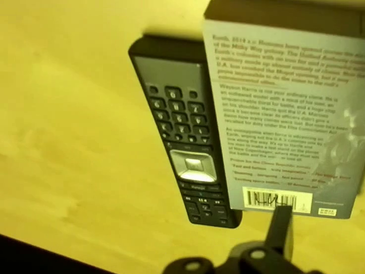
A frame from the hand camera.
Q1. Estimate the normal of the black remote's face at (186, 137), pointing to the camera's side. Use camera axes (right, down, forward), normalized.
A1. (-0.34, 0.68, -0.65)

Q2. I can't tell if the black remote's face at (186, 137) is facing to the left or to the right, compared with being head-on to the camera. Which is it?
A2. Left

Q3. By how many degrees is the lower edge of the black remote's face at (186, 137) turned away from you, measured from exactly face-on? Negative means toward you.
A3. 47

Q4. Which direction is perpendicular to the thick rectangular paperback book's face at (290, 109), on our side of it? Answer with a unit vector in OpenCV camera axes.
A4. (-0.31, 0.67, -0.67)

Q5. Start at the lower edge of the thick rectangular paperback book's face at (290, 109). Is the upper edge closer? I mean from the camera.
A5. Yes

